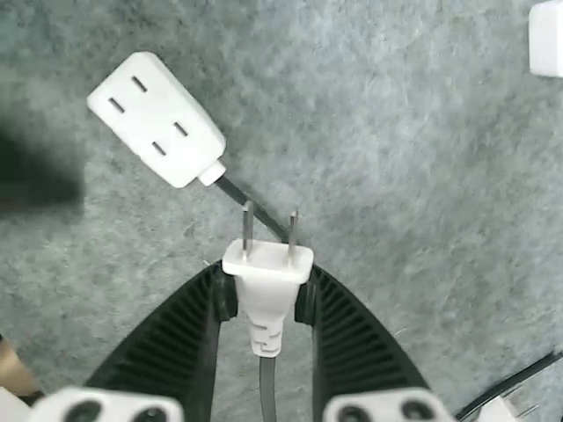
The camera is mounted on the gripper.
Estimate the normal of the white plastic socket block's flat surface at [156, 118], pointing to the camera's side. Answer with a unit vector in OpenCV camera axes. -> x=0.15, y=0.31, z=-0.94
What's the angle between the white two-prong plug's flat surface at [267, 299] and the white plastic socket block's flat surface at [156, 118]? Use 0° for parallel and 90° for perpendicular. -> 24°
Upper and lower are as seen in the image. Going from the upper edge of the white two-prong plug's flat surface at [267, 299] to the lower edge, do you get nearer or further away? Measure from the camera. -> further away
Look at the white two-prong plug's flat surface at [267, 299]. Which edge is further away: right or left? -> left
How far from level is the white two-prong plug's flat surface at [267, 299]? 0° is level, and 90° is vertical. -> 20°
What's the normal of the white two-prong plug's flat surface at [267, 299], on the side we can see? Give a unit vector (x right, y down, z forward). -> x=-0.16, y=0.54, z=-0.82
